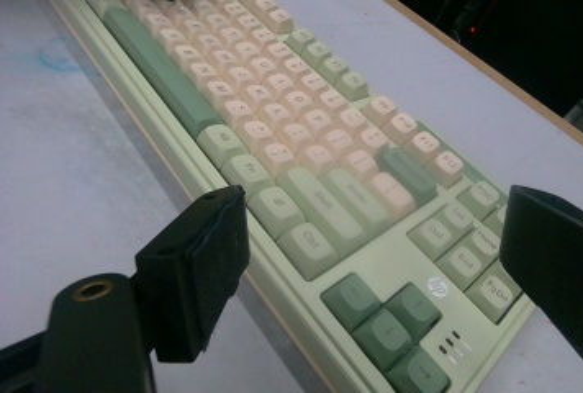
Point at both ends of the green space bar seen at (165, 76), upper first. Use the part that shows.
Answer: (108, 10) and (211, 131)
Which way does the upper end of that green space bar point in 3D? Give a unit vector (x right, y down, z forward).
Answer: x=-0.59, y=-0.67, z=0.45
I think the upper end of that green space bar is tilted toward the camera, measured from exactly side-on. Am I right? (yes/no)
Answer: No
